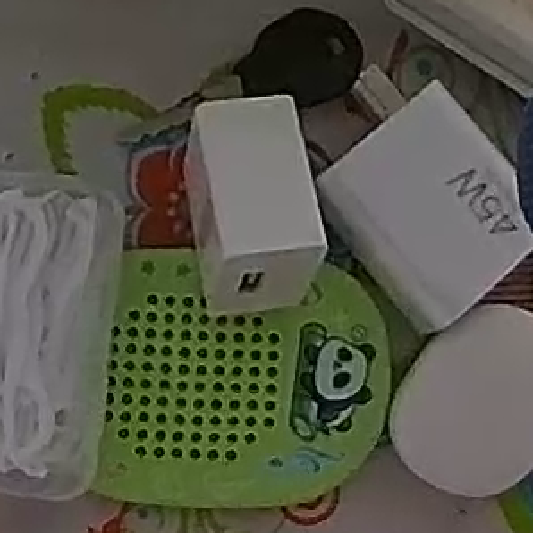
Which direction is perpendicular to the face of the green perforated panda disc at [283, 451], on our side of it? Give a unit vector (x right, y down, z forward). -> [0.14, -0.10, -0.99]
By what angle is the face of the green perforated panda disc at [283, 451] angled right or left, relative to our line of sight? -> Right by 9°
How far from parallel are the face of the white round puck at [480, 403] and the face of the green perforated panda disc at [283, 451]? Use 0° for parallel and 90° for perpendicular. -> 1°
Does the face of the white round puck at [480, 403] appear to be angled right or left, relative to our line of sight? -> Right
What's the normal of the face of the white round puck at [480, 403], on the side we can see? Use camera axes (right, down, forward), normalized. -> [0.15, -0.08, -0.98]
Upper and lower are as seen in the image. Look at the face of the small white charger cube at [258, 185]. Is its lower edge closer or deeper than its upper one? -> Closer
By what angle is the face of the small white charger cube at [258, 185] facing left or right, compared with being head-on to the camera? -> Right by 5°
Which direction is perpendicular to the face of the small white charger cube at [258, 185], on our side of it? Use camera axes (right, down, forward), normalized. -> [0.09, -0.41, -0.91]
